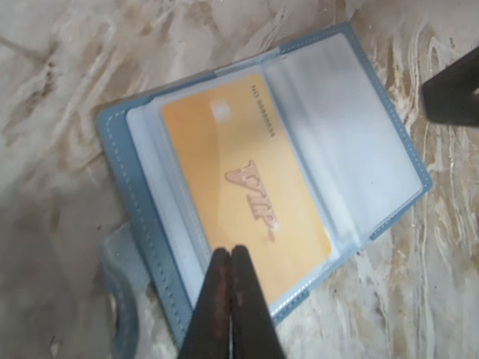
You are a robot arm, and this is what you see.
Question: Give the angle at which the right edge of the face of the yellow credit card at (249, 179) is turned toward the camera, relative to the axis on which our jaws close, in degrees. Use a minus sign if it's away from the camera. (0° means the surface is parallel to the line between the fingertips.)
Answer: -26

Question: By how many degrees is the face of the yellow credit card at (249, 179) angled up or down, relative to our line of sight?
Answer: 5 degrees up

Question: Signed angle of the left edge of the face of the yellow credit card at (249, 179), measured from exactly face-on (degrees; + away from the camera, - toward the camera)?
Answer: -29

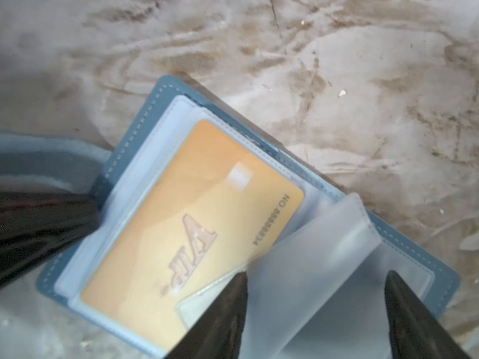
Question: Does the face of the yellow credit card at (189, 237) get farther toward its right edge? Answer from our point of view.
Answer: No

